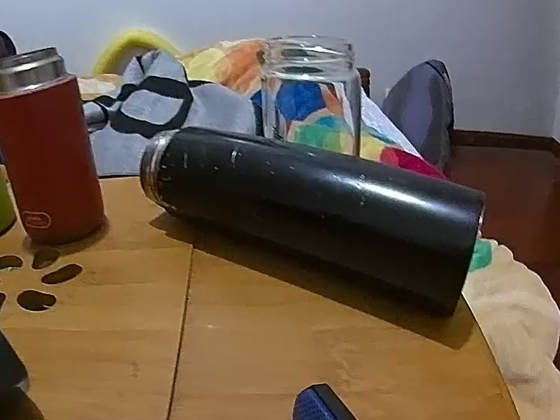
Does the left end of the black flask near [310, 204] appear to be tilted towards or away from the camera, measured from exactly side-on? away
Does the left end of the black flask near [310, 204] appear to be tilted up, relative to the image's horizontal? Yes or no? yes
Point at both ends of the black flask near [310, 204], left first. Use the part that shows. [141, 162] and [472, 257]
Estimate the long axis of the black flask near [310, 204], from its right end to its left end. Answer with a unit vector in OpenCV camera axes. [-0.88, -0.24, 0.40]
